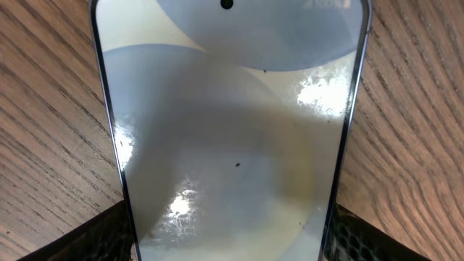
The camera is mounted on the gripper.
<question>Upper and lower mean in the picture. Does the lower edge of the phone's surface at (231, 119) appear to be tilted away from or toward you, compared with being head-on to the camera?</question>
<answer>away from me</answer>
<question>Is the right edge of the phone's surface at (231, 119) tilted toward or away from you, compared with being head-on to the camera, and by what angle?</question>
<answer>toward me by 1°</answer>
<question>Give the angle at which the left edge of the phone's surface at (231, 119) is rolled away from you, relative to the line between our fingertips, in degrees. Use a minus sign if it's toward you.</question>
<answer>0</answer>
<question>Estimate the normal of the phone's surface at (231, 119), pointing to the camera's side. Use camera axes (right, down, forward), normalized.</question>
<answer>x=-0.01, y=0.34, z=-0.94</answer>
